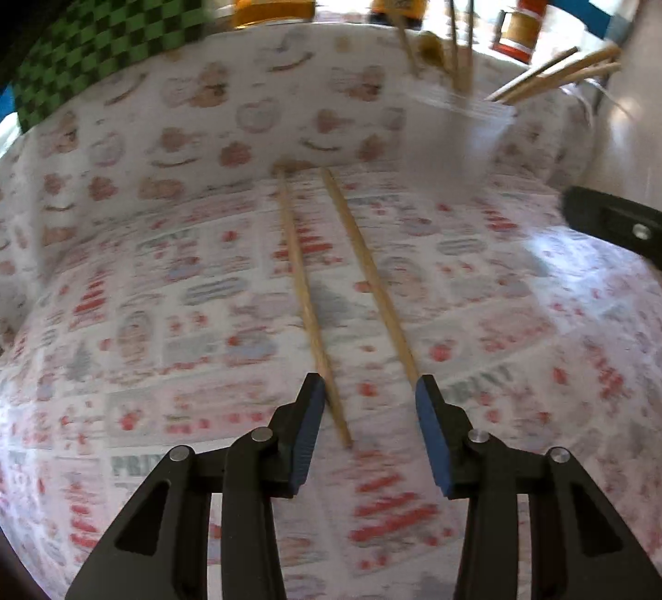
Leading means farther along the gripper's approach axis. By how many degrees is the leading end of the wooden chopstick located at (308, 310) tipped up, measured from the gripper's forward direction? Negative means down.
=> 41
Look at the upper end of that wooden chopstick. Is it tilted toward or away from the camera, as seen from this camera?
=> Away
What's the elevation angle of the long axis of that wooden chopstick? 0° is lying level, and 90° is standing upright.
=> 0°
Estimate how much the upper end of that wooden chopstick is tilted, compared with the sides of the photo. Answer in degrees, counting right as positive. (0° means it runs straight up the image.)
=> -14
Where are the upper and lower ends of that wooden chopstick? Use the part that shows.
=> (278, 171) and (348, 447)
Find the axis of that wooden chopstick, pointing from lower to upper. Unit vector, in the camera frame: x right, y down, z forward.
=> (-0.25, -0.78, 0.58)
